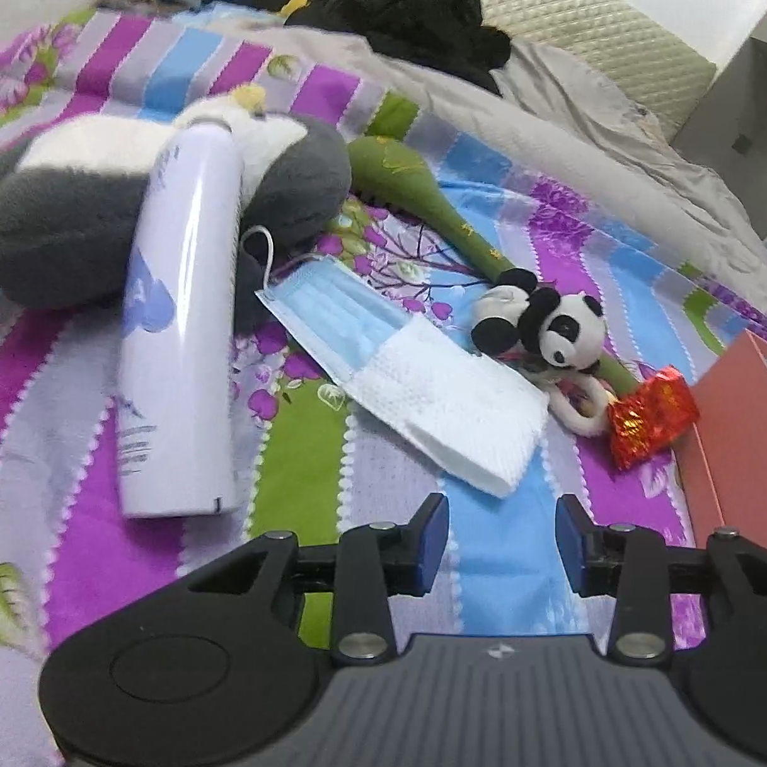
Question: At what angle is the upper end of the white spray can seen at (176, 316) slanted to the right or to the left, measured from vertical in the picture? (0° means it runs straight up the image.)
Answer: 4° right

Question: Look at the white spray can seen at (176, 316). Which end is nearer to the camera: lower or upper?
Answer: lower

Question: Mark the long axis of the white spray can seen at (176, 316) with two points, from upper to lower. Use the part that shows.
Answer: (210, 120) and (180, 515)

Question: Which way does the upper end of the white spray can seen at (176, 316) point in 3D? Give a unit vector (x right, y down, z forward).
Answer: [-0.11, -0.96, 0.25]

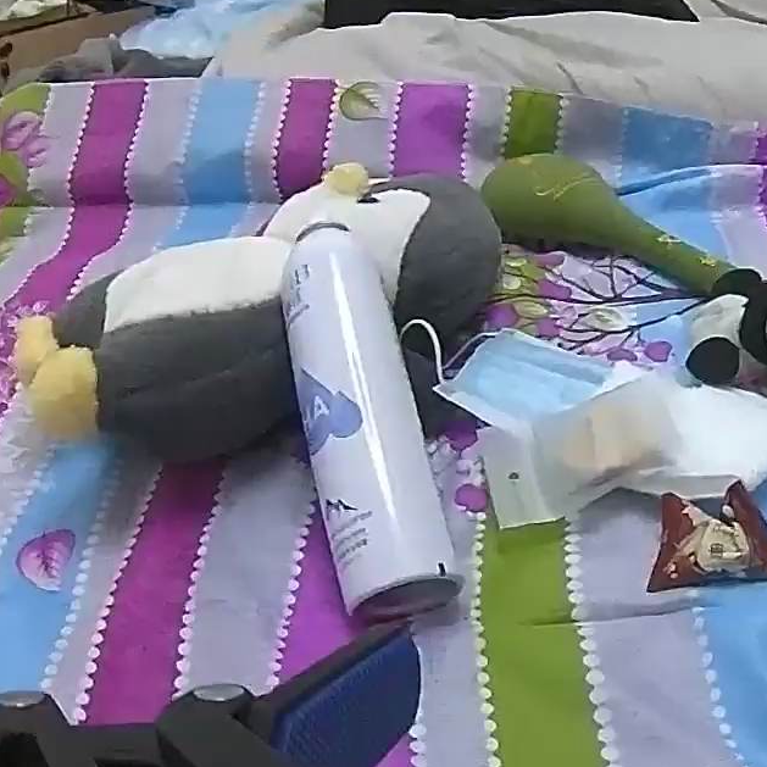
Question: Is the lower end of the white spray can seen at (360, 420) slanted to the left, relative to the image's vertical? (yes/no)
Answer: no

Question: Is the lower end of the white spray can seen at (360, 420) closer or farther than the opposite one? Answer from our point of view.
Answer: closer

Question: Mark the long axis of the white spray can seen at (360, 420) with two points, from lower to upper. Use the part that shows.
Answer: (405, 617) and (326, 221)

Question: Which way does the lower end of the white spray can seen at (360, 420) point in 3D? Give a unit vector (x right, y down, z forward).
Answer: [0.18, 0.84, -0.51]

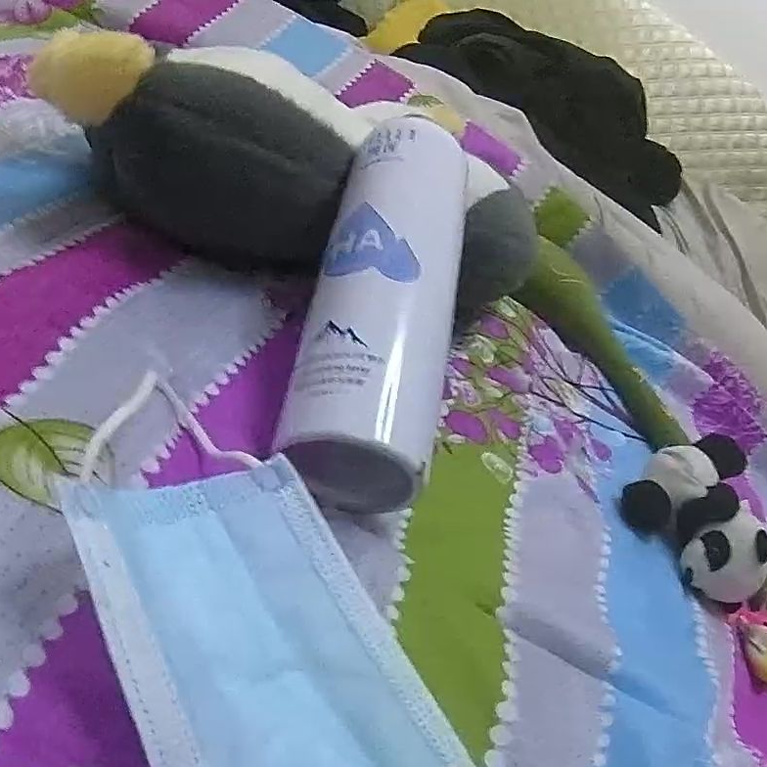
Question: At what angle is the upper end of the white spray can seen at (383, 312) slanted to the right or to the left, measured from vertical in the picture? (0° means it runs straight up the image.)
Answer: 11° right

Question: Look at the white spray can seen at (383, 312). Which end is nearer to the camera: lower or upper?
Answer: lower

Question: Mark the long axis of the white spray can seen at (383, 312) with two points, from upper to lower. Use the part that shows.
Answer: (418, 115) and (343, 511)

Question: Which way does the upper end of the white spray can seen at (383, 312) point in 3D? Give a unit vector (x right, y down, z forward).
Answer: [0.15, -0.81, 0.56]

